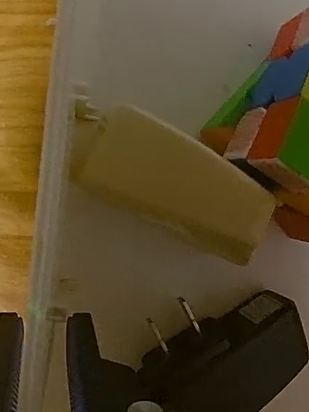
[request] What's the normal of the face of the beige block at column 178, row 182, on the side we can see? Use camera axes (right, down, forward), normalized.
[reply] x=0.14, y=0.12, z=-0.98
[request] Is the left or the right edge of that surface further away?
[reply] The right edge.
